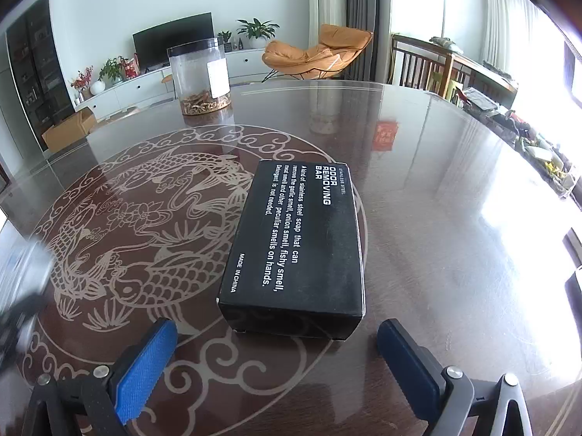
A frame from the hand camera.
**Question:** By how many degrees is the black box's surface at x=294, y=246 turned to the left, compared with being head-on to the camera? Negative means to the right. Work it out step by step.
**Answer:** Normal (right, down, forward): [0.02, -0.71, -0.71]
Result: -2

